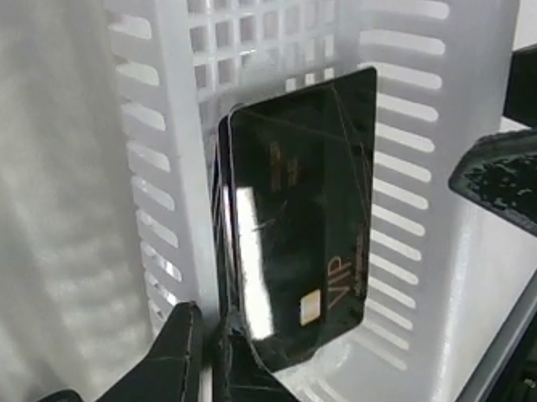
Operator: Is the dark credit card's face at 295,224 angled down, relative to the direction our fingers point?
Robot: no
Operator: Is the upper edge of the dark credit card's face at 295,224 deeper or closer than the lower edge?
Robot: closer
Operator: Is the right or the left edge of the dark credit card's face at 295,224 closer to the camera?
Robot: left
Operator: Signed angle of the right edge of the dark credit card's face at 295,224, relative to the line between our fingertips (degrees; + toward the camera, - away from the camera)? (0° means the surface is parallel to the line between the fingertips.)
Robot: -34
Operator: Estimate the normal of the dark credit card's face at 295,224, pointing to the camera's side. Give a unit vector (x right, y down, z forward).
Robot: x=0.62, y=0.30, z=-0.72
